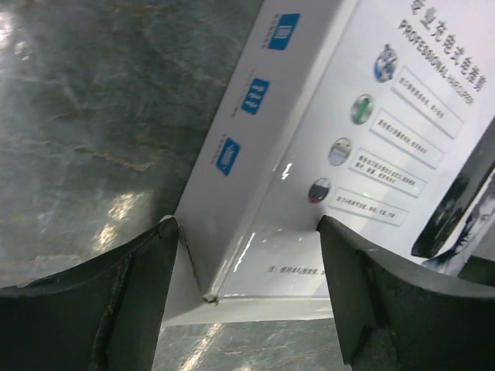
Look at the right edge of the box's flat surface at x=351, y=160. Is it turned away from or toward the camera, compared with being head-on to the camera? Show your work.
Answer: Normal (right, down, forward): (0.47, 0.41, -0.78)
Result: away
